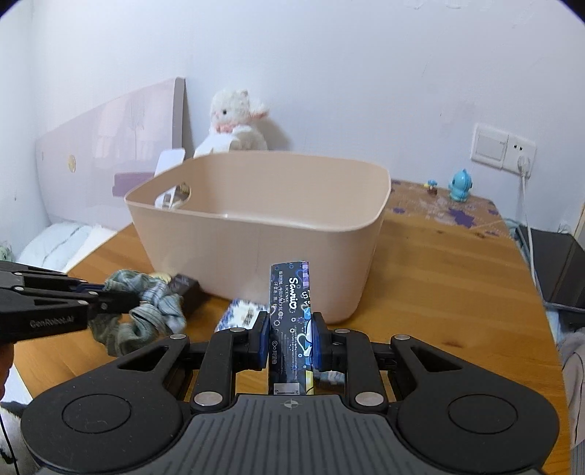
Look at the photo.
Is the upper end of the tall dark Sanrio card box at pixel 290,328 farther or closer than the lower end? farther
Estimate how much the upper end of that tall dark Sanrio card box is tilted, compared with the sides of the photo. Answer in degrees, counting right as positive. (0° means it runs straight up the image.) -1
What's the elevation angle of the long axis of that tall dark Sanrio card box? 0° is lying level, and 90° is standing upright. 11 degrees
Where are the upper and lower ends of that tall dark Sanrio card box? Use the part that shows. 289,261 and 291,394
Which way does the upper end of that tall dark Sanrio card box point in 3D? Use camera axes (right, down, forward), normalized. x=-0.02, y=-0.67, z=0.74
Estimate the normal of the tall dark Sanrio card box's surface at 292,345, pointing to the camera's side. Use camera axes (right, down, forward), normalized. x=-0.11, y=-0.74, z=-0.66
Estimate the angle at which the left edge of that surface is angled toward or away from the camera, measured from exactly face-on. away by 7 degrees
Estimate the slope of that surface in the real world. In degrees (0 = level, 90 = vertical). 11 degrees
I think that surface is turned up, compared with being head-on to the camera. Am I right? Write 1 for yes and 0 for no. 1
